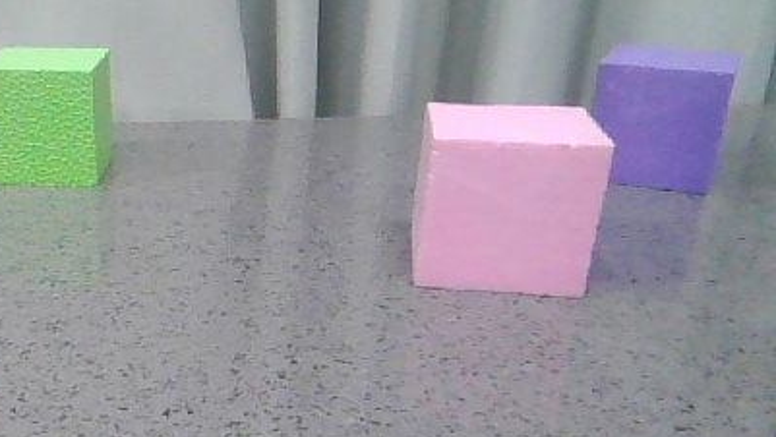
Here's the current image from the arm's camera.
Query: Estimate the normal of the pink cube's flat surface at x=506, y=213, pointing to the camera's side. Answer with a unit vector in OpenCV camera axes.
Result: x=-0.02, y=0.32, z=-0.95
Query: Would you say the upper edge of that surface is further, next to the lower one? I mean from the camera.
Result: No.
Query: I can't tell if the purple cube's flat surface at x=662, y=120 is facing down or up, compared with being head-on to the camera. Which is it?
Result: Down.
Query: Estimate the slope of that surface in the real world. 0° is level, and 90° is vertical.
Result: 90 degrees.
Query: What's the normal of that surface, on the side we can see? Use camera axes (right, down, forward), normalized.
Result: x=-0.33, y=0.28, z=-0.90
